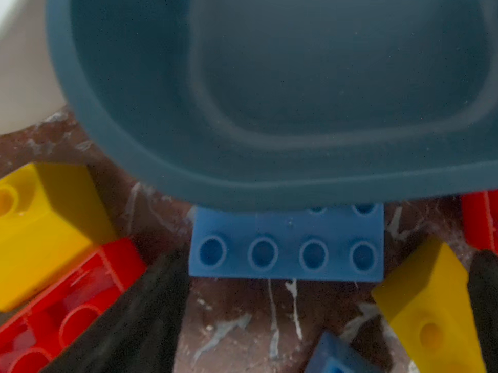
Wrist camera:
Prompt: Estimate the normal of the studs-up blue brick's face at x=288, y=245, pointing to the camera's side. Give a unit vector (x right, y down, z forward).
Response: x=-0.14, y=0.08, z=-0.99

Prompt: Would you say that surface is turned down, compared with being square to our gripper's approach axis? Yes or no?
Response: no

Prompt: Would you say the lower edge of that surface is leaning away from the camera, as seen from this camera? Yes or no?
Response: yes

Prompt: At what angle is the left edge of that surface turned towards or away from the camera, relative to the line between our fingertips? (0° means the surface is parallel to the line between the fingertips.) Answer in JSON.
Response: {"direction": "towards", "degrees": 4}

